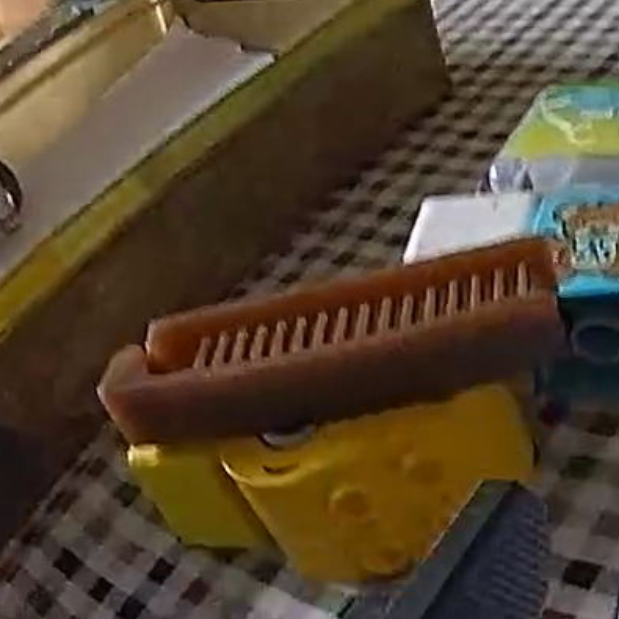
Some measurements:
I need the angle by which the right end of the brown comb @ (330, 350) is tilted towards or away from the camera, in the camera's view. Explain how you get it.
Ends: right (562, 291); left (102, 408)
Axis, left to right (right, down, forward): x=0.92, y=-0.23, z=-0.31
Result: Towards the camera by 18 degrees.
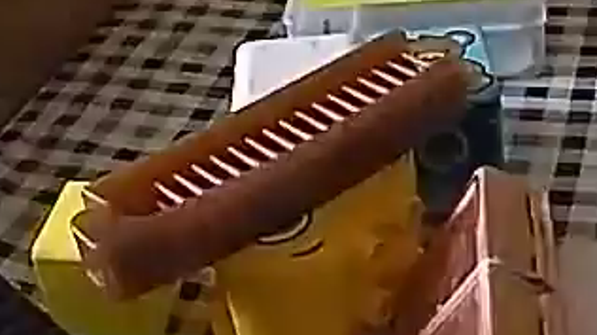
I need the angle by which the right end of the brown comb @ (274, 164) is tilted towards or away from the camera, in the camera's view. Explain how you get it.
Ends: right (463, 55); left (83, 268)
Axis, left to right (right, down, forward): x=0.78, y=-0.46, z=0.43
Result: Away from the camera by 25 degrees.
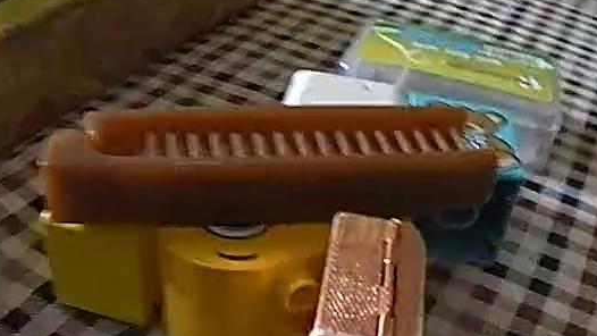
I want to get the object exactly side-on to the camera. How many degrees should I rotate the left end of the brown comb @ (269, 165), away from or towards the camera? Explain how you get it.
Ends: left (41, 173); right (499, 164)
Axis, right to left (right, down, forward): x=-0.98, y=0.02, z=-0.17
Result: Turn it away from the camera by 9 degrees.
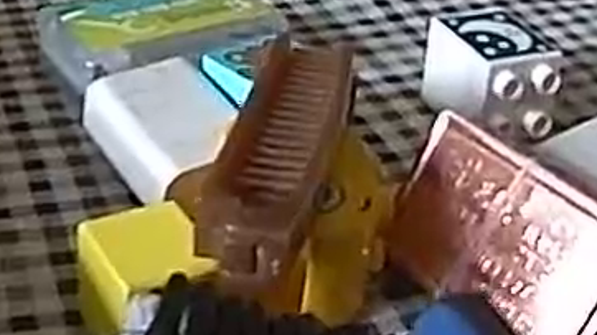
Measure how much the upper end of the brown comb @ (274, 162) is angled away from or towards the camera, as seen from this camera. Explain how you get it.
Ends: upper (324, 38); lower (220, 286)
Axis, lower to upper (right, down, forward): x=0.19, y=-0.52, z=0.83
Result: Away from the camera by 58 degrees.
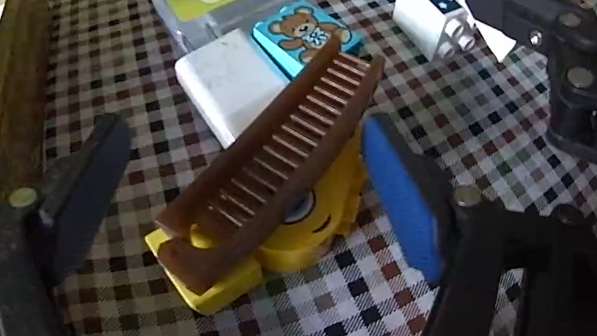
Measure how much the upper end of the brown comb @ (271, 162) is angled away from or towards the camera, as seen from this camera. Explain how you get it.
Ends: upper (366, 45); lower (167, 270)
Axis, lower to upper (right, down, forward): x=0.57, y=-0.72, z=0.39
Result: Away from the camera by 25 degrees.
